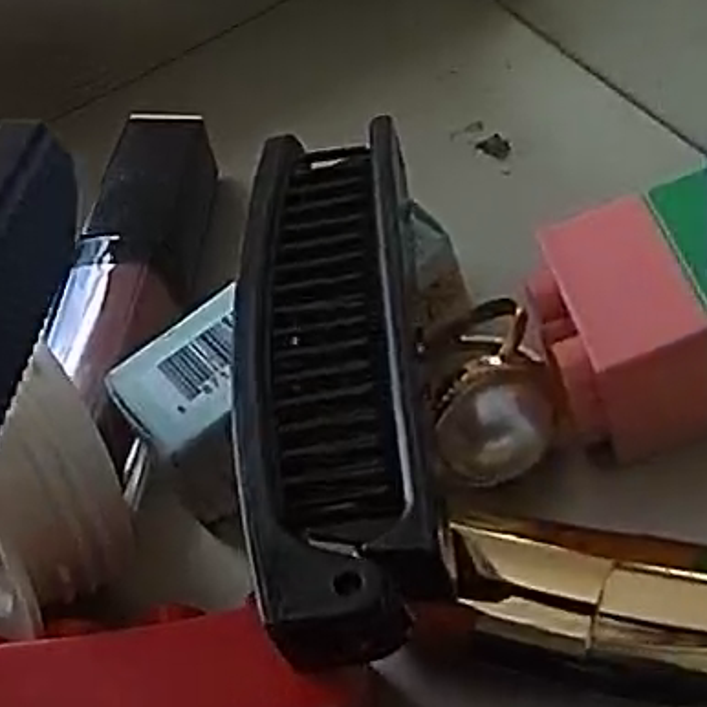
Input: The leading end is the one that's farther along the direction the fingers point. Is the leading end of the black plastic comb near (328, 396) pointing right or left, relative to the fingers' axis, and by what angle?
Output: Left by 6 degrees
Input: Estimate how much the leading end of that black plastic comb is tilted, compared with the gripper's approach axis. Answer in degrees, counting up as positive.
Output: 8
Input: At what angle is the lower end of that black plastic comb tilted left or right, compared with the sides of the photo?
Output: Right by 5 degrees
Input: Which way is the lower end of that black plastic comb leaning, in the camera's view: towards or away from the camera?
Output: Towards
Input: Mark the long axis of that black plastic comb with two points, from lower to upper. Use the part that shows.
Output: (354, 665) and (307, 121)
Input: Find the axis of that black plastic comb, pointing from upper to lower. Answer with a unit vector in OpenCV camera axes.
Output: x=0.08, y=0.75, z=-0.66
